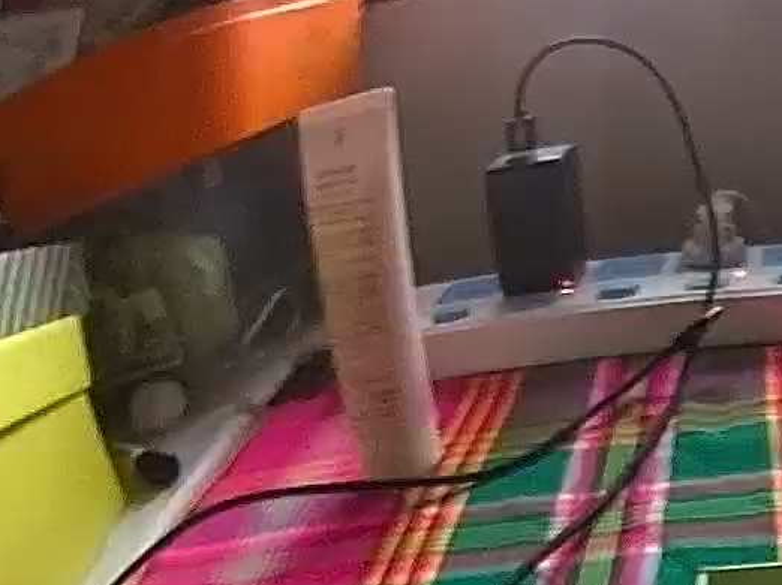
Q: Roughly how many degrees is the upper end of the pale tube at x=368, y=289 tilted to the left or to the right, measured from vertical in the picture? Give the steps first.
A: Ends: upper x=344, y=97; lower x=409, y=480
Result: left by 10°
